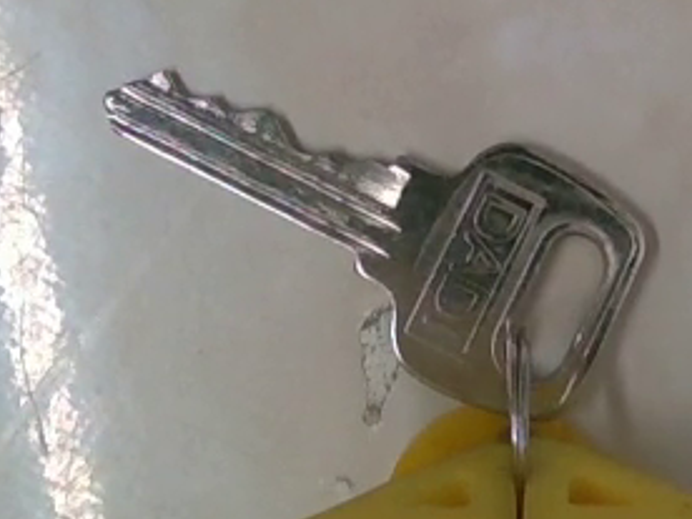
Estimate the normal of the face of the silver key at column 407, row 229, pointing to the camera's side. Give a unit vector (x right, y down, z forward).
(-0.13, 0.17, -0.98)
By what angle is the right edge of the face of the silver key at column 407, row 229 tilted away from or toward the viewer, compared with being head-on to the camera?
Toward by 4°.
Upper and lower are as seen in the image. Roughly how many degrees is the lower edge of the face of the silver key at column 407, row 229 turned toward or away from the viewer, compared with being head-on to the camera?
Away by 8°.
